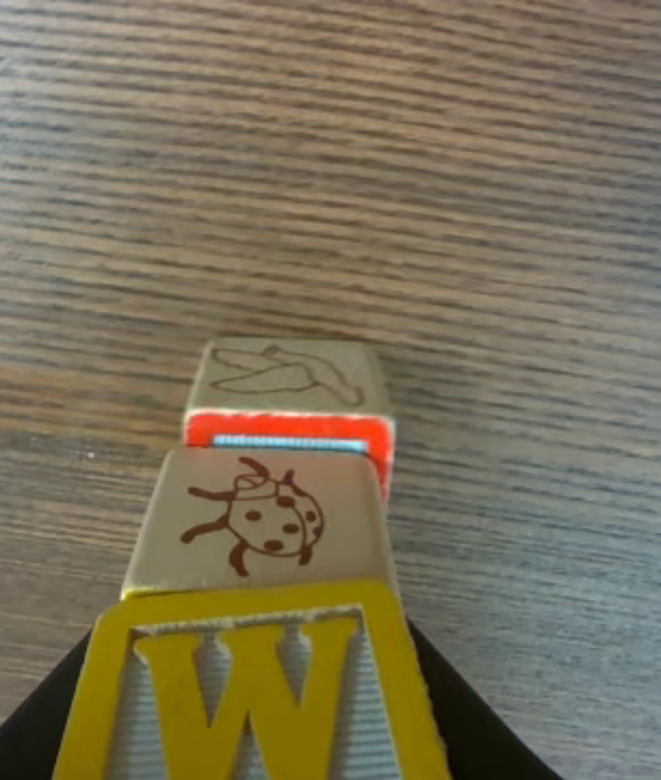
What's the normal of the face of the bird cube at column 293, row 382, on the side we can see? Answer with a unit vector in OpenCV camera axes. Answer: x=0.06, y=-0.92, z=-0.39
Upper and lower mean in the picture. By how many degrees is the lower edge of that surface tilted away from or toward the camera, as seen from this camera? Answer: 67 degrees toward
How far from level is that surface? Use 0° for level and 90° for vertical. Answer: 89 degrees
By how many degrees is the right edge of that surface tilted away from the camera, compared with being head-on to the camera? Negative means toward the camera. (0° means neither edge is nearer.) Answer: 6
